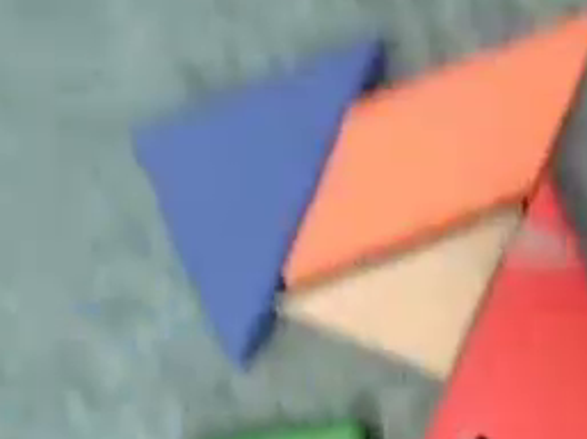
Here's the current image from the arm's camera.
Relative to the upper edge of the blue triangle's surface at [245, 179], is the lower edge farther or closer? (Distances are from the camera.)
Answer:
Closer
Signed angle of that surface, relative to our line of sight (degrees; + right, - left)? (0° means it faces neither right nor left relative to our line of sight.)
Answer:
-16
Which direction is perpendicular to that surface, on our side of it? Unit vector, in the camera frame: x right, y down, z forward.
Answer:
x=-0.24, y=-0.10, z=-0.97
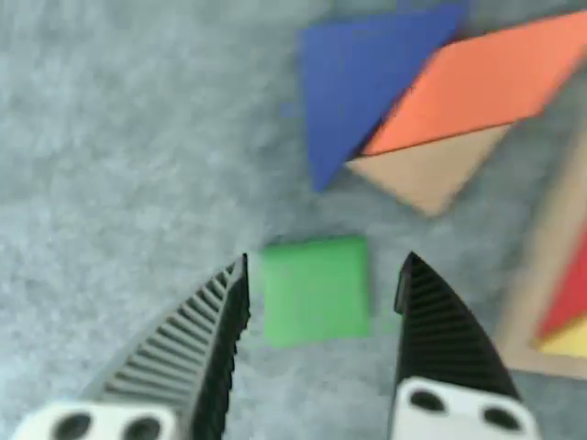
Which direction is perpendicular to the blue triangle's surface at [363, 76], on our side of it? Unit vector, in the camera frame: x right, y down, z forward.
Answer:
x=0.01, y=0.31, z=-0.95
